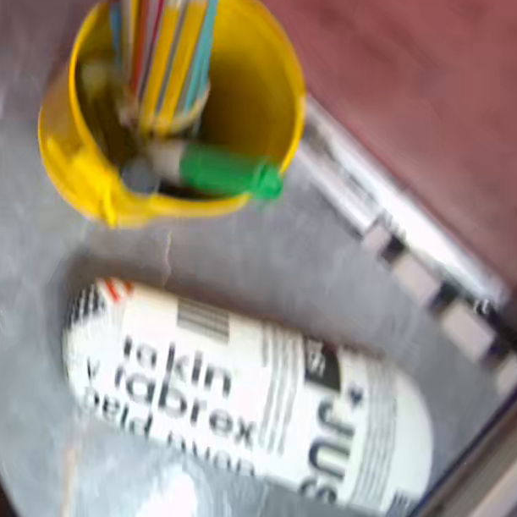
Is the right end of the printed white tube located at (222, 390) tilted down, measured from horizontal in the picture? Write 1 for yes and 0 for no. 1
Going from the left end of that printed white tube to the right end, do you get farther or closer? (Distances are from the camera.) farther
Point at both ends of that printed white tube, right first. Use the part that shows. (436, 463) and (62, 335)
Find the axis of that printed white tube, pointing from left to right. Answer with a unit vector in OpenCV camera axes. [0.90, 0.18, 0.39]
